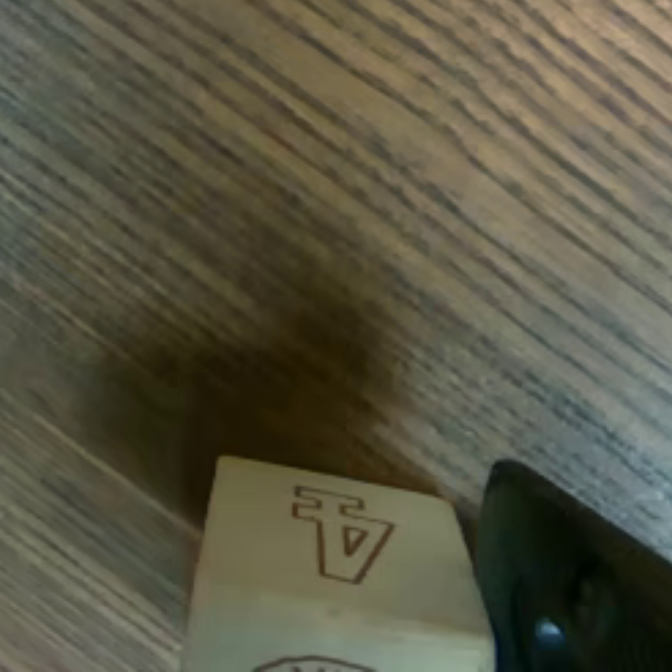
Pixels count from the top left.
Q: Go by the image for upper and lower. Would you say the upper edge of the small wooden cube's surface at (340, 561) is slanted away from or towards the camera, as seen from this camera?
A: away from the camera
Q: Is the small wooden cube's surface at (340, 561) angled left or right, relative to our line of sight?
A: right
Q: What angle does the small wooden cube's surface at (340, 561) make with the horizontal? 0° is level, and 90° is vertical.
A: 88 degrees
